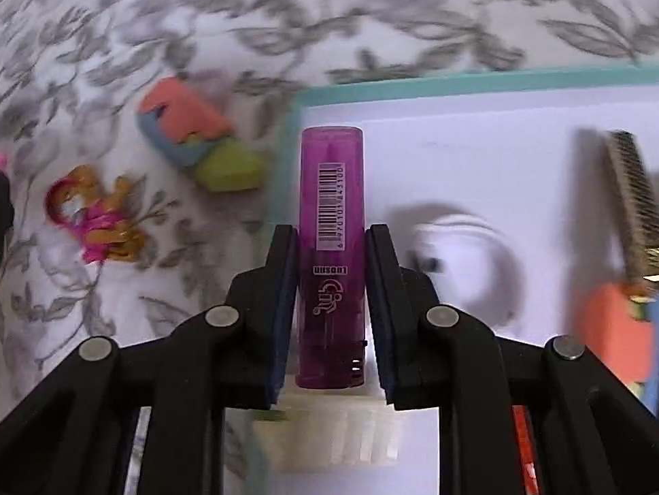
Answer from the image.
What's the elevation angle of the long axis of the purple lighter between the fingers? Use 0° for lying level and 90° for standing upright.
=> 9 deg.
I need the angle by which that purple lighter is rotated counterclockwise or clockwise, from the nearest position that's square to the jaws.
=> CW by 1 deg.
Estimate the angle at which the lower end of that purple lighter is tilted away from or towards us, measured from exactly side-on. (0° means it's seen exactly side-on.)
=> Towards by 2 deg.
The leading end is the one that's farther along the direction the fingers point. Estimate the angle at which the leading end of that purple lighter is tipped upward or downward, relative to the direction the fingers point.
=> Up by 56 deg.
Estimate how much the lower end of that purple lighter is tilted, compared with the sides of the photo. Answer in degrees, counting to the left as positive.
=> 1
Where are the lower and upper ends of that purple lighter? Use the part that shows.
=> (330, 389) and (334, 125)
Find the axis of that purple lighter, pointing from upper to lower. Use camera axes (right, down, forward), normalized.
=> x=-0.02, y=1.00, z=-0.06
